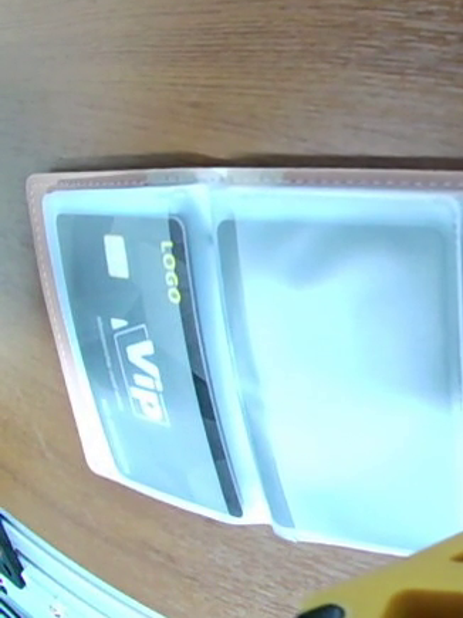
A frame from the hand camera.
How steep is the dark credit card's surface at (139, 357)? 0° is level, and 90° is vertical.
1 degree
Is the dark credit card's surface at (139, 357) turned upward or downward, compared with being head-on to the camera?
downward
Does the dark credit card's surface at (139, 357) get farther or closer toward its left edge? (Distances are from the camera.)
farther
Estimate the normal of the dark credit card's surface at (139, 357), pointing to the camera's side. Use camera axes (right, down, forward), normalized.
(-0.53, 0.36, -0.77)
